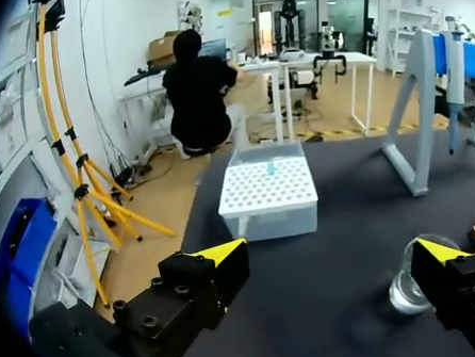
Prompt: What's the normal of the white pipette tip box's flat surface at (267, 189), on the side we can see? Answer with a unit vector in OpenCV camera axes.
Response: x=-0.20, y=-0.77, z=-0.60

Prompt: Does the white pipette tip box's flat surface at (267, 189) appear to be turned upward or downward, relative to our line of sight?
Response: Upward

